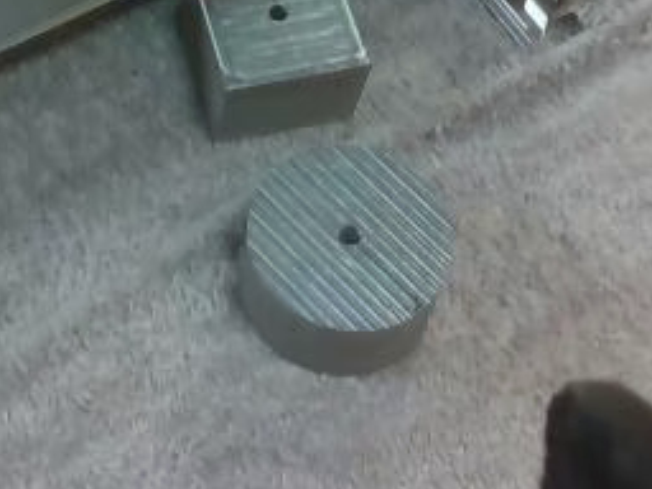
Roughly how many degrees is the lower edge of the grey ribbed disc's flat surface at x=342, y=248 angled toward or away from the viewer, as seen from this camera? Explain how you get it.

Normal (right, down, forward): [0.12, -0.41, -0.90]
Result: 24 degrees toward the viewer

